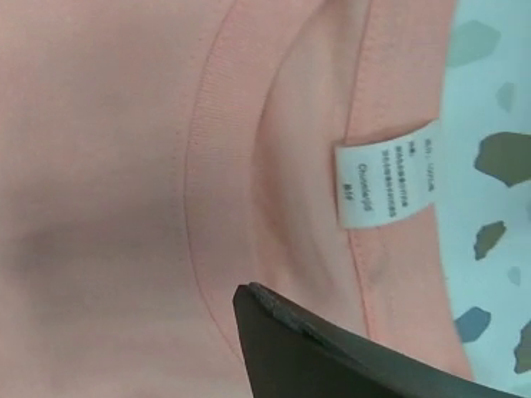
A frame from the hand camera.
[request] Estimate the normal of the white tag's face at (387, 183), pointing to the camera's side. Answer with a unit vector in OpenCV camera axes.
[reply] (0.25, 0.29, -0.92)
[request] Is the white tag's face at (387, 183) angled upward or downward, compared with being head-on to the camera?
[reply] down
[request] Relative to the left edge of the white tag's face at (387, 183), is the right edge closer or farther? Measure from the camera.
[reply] farther
